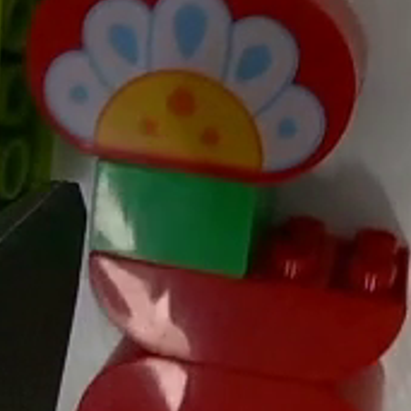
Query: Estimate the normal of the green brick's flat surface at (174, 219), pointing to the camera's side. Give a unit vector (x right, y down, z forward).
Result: x=-0.22, y=0.29, z=-0.93
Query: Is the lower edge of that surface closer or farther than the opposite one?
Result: Farther
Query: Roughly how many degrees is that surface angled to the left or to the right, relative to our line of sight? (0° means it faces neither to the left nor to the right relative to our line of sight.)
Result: 15 degrees left
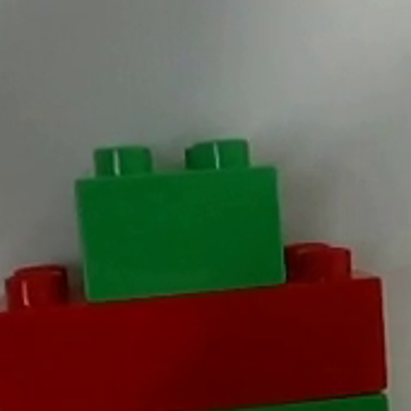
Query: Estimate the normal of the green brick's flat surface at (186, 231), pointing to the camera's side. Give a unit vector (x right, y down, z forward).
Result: x=0.05, y=0.06, z=-1.00
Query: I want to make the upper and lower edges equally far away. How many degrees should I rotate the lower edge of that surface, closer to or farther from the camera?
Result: Turn it 5 degrees closer to the camera
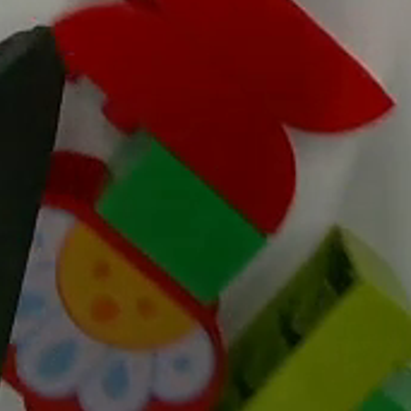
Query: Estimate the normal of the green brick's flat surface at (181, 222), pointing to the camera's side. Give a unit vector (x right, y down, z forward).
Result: x=0.02, y=0.35, z=-0.94
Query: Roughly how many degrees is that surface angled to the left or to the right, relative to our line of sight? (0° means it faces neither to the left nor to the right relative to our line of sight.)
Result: 0 degrees
